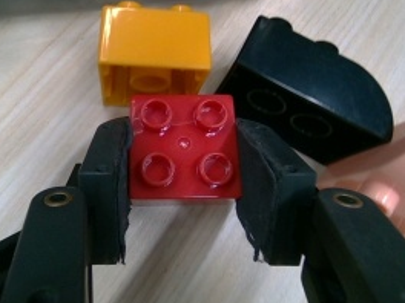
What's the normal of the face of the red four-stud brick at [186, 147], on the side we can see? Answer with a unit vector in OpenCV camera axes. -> x=0.18, y=-0.19, z=-0.96
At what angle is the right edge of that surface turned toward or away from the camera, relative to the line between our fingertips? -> Away from the camera by 2 degrees
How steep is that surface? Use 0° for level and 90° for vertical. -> 4 degrees
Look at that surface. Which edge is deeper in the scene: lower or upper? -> The upper edge
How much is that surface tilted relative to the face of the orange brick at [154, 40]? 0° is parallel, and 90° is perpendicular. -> 2 degrees
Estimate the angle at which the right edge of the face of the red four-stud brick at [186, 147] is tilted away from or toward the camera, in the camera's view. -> Away from the camera by 8 degrees
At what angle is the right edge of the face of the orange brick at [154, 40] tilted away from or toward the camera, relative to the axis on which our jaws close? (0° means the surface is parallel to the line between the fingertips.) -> Away from the camera by 4 degrees
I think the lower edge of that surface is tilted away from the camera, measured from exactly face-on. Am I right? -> No
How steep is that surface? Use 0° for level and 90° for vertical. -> 2 degrees
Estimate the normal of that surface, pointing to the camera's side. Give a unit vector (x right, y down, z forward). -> x=0.22, y=-0.20, z=-0.96
